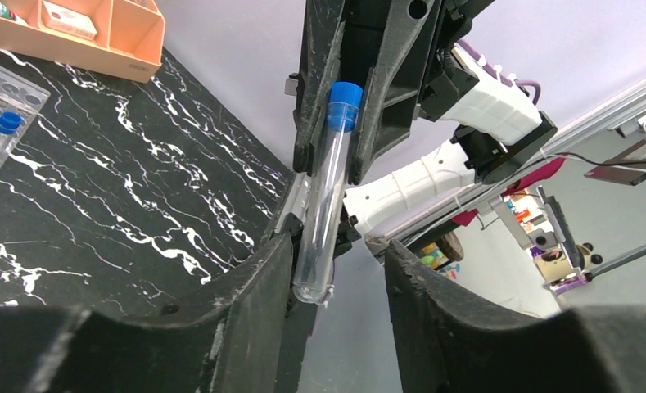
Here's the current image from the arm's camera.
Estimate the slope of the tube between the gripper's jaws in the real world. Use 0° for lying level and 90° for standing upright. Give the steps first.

Ends: upper (347, 82); lower (307, 302)
Axis, lower to upper (right, down, forward): (0.18, -0.98, 0.08)
Up: (0.74, -0.53, -0.42)
Result: 38 deg

